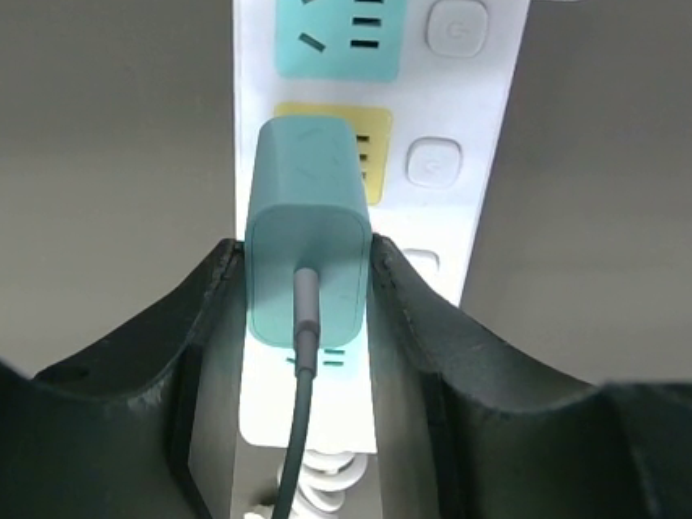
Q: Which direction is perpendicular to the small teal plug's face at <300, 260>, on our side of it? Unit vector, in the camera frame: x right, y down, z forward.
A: (0.08, 0.56, -0.82)
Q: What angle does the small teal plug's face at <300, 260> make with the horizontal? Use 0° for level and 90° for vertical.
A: 6°
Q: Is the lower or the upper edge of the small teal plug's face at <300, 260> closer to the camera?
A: upper
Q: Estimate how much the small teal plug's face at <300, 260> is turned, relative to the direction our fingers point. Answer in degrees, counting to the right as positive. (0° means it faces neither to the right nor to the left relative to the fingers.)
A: 2
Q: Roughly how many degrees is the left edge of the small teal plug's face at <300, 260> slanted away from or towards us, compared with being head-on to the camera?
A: towards by 1°
